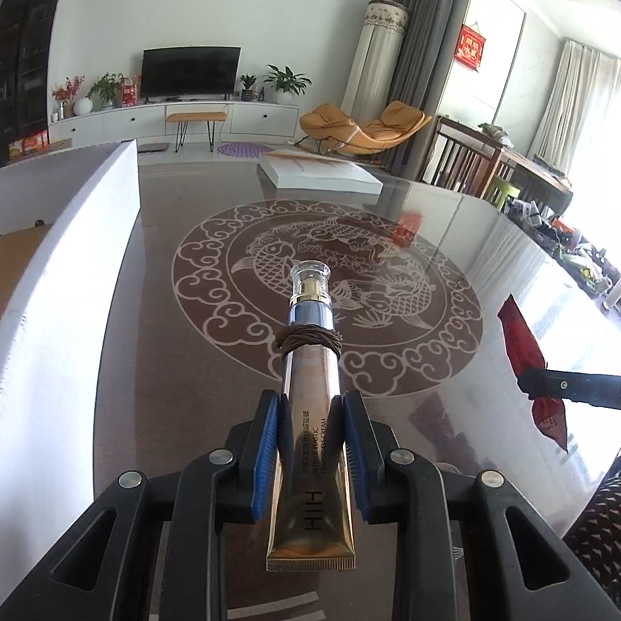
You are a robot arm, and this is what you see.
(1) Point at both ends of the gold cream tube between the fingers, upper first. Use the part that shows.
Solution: (312, 260) and (309, 572)
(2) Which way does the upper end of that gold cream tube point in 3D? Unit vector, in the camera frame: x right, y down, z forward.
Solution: [0.01, -0.77, 0.64]
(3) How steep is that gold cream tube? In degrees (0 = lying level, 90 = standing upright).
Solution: 7°
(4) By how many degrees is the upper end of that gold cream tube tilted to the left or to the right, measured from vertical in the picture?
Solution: to the right by 1°
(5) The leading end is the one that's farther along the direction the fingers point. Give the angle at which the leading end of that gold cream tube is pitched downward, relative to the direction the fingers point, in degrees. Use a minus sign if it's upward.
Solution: -37
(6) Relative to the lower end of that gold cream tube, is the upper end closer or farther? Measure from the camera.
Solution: farther
